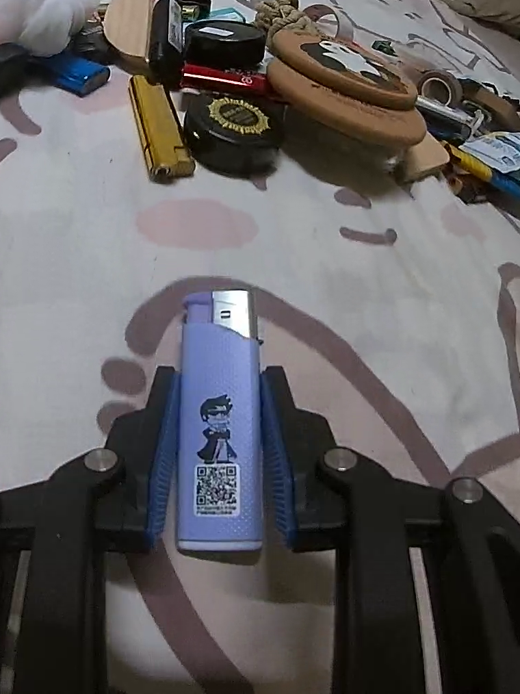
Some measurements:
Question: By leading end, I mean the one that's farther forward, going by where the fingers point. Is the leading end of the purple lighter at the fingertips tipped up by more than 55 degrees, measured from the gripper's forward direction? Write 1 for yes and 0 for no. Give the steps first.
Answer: Ends: upper x=220, y=290; lower x=221, y=551
Axis, lower to upper (right, down, forward): x=-0.05, y=-0.90, z=0.43
Fingers: x=-0.11, y=-0.43, z=0.90
Result: 0

